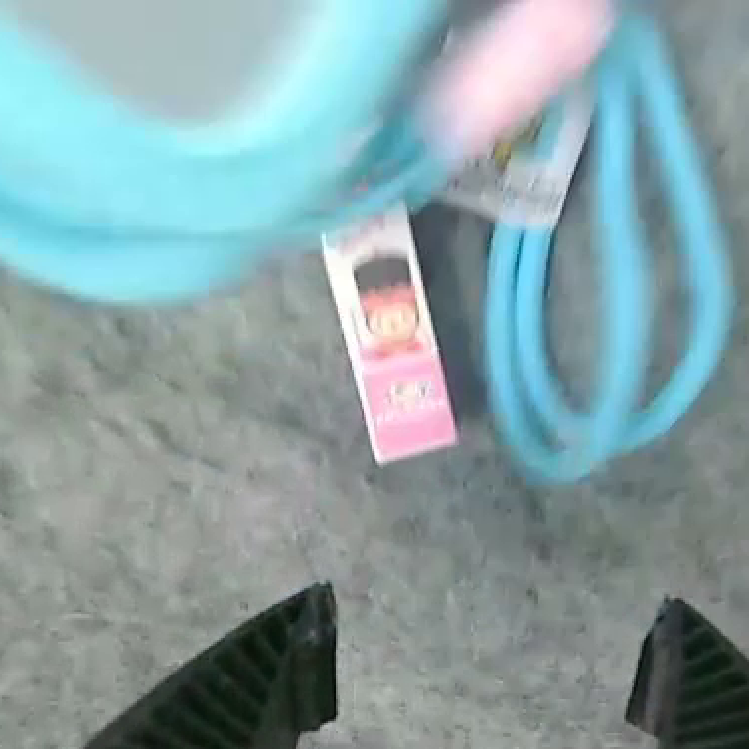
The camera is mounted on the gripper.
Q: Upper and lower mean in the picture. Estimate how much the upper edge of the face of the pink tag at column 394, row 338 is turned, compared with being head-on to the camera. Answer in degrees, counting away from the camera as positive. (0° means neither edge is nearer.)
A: -3
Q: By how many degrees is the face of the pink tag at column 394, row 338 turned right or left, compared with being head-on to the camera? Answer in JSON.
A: {"direction": "right", "degrees": 4}
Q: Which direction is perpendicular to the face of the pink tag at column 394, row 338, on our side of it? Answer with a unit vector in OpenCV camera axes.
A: [0.05, 0.10, -0.99]
